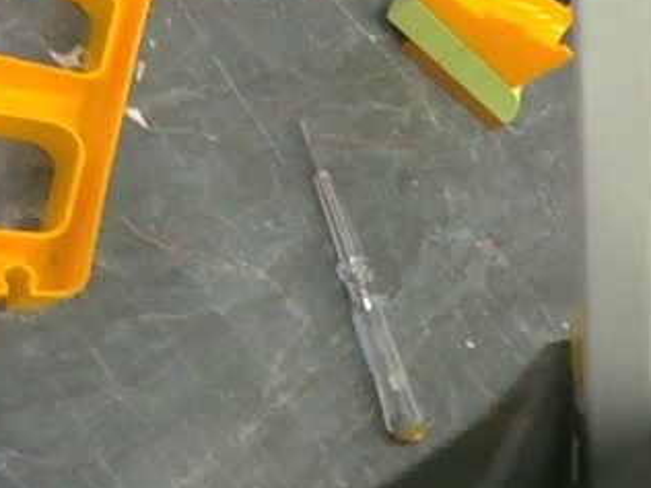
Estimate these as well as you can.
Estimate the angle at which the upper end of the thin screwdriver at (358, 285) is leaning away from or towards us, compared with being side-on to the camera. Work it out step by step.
Ends: upper (303, 122); lower (412, 444)
Axis, lower to upper (right, down, forward): (-0.30, -0.95, 0.13)
Result: 4 degrees away
